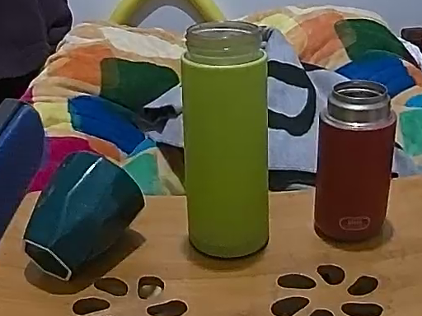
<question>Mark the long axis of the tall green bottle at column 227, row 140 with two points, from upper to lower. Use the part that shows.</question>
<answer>column 224, row 21 and column 230, row 258</answer>
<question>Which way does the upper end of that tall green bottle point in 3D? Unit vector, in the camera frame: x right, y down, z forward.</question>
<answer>(-0.03, -0.89, -0.45)</answer>
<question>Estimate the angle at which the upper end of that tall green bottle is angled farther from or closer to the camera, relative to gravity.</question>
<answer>Farther by 1 degree.</answer>
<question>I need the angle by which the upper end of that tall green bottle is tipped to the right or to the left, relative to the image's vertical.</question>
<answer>Left by 2 degrees.</answer>
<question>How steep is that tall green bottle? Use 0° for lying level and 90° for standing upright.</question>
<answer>89 degrees.</answer>
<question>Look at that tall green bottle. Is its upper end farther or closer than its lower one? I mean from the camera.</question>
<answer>Closer.</answer>
